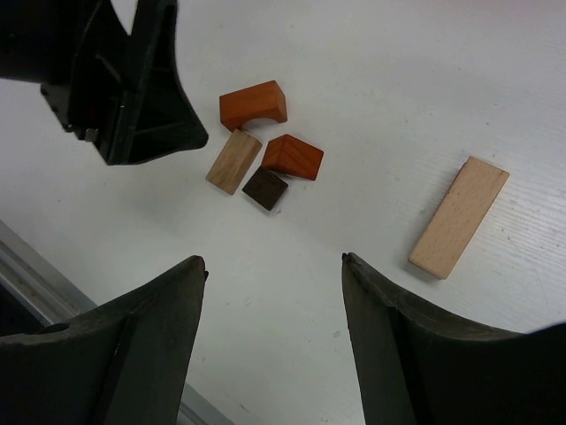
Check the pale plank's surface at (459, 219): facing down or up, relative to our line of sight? Up
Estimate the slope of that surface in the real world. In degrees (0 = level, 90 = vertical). 0°
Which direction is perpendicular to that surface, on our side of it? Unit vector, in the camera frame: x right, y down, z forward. (-0.33, -0.19, -0.92)
